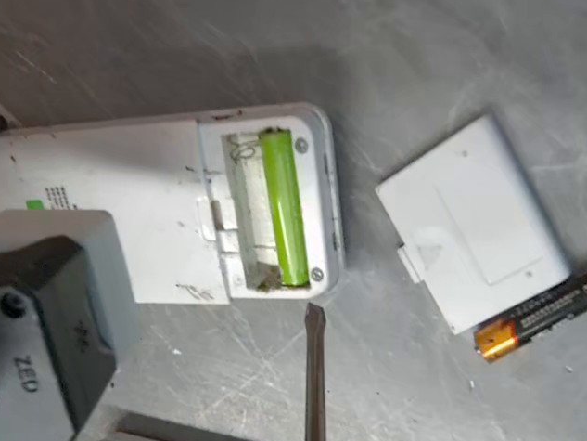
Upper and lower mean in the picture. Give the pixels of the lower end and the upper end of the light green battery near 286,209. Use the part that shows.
297,287 and 274,128
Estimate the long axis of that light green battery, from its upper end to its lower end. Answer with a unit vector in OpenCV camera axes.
x=0.14, y=0.97, z=0.20
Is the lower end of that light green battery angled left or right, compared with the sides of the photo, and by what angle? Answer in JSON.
{"direction": "right", "degrees": 8}
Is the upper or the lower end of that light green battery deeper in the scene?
the lower end
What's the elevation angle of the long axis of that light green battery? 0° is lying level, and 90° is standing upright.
6 degrees
